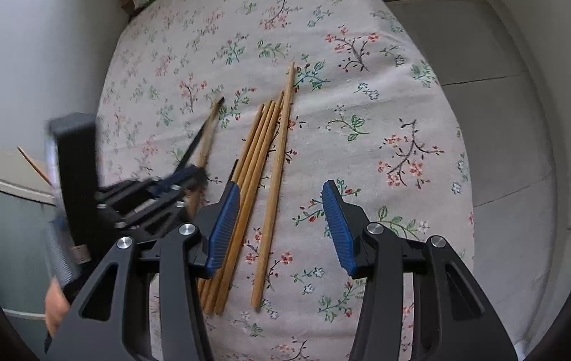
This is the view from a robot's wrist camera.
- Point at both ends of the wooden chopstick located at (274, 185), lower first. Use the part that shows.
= (255, 307) and (293, 61)
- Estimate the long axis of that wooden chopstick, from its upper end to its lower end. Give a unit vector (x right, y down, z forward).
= (-0.15, 0.99, -0.03)
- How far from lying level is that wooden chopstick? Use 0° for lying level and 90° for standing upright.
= 1 degree
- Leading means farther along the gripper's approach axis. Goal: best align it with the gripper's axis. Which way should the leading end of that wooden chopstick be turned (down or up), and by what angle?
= Turn it down by 62 degrees
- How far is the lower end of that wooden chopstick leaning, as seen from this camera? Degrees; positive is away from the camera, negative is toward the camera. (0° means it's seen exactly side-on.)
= 0
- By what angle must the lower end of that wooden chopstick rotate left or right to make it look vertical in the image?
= Turn it right by 9 degrees
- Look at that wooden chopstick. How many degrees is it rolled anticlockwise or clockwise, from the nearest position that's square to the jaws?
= Clockwise by 10 degrees
